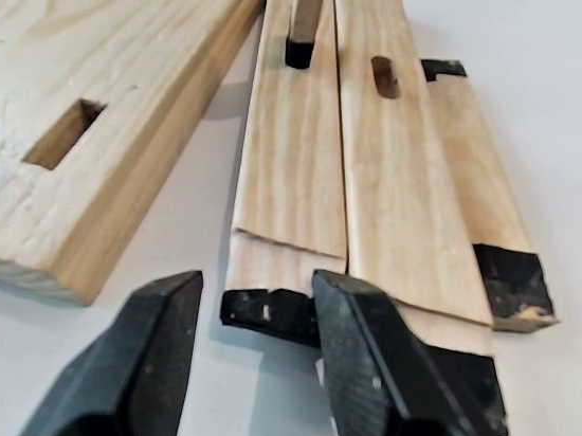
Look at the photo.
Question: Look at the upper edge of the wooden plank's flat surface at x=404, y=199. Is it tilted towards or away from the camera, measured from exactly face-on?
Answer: away from the camera

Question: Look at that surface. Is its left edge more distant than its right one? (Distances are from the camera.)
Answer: nope

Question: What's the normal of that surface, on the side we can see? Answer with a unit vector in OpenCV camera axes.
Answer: [0.16, -0.58, -0.80]

